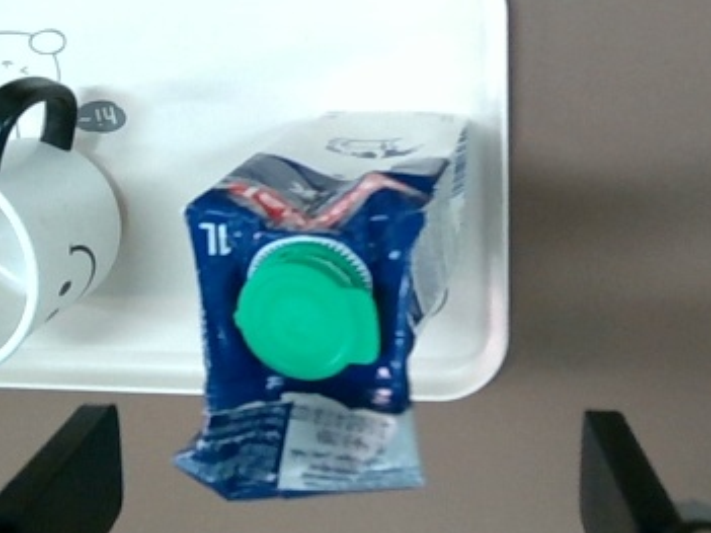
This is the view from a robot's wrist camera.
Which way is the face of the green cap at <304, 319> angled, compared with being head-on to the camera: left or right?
Left.
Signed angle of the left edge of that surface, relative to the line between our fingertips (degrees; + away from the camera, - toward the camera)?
6
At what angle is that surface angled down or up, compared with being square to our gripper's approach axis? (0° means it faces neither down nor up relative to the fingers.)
4 degrees down.
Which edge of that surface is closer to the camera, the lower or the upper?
Upper.
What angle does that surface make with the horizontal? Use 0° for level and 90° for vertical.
2 degrees.
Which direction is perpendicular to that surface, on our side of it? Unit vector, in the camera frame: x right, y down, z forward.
(-0.16, 0.33, -0.93)
